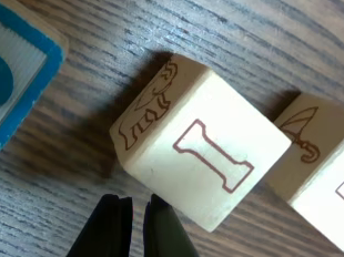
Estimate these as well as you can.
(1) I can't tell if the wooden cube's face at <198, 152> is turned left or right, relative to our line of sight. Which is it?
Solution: right
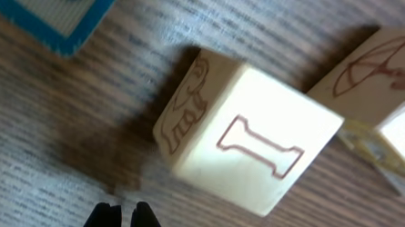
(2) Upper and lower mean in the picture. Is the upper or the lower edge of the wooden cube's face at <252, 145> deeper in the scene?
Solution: lower
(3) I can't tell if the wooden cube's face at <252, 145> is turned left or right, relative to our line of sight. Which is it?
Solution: right
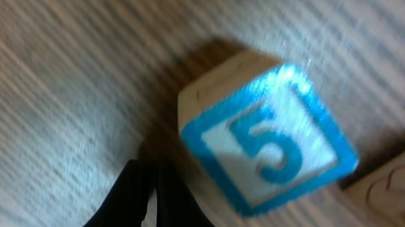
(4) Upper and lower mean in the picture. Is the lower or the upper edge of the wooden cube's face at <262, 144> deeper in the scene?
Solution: lower
